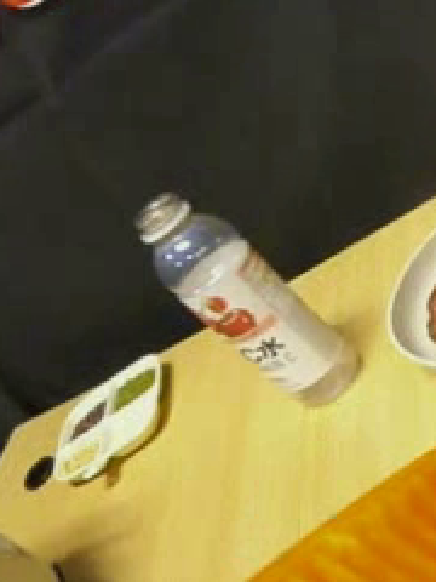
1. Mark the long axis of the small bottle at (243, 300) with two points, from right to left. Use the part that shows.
(345, 388) and (147, 206)
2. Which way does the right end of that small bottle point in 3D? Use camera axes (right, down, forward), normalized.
(0.67, 0.70, 0.24)
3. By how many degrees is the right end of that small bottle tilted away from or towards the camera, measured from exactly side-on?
16 degrees away from the camera
